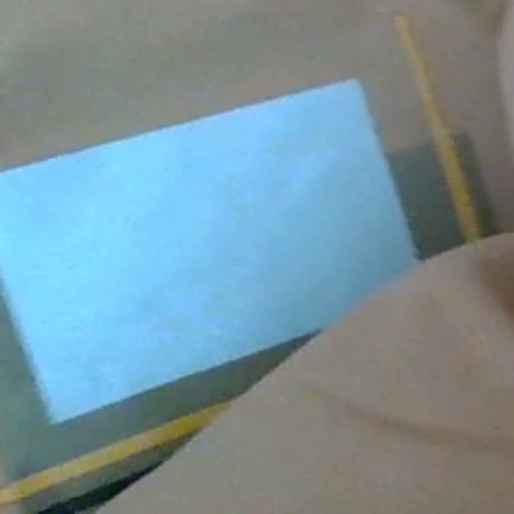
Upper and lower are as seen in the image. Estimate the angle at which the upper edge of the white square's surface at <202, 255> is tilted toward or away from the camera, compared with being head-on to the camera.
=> 8° toward
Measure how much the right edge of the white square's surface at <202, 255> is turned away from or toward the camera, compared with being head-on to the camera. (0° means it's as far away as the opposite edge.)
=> 7° toward
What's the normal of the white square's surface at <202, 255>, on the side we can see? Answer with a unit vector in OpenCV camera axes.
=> [-0.07, 0.14, -0.99]
